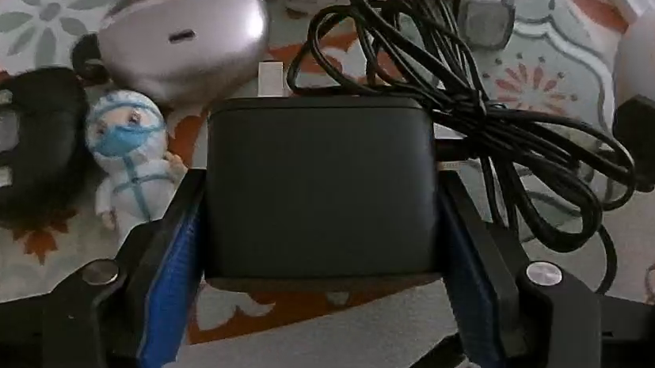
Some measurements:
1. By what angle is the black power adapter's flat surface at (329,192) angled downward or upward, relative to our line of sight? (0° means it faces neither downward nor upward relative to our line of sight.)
11 degrees up.
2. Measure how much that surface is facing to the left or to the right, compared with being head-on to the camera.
1 degree right.
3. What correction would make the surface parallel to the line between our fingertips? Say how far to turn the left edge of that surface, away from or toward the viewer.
Turn it 1 degree toward the viewer.
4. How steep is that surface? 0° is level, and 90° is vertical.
11 degrees.
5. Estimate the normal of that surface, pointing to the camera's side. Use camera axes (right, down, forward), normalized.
[0.01, -0.21, -0.98]
